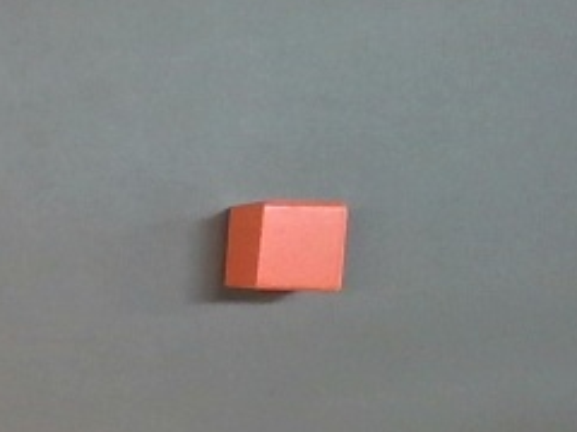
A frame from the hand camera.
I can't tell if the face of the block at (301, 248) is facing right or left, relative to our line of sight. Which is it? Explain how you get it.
Normal (right, down, forward): x=0.46, y=-0.08, z=-0.89
Result: right
